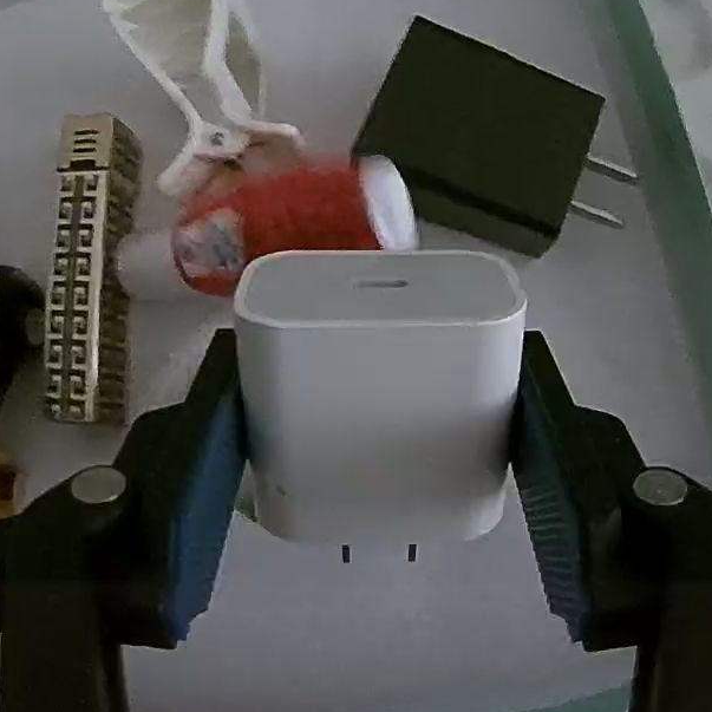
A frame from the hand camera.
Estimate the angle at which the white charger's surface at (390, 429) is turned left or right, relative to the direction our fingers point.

1° right

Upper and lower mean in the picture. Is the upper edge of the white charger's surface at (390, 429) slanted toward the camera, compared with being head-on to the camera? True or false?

true

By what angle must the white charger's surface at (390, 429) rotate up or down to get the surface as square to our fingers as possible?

turn it 5° down

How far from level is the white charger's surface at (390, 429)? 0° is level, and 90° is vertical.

30°

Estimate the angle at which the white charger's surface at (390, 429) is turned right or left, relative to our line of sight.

3° right

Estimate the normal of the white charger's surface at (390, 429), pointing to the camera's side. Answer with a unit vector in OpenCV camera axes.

[0.00, 0.42, -0.91]

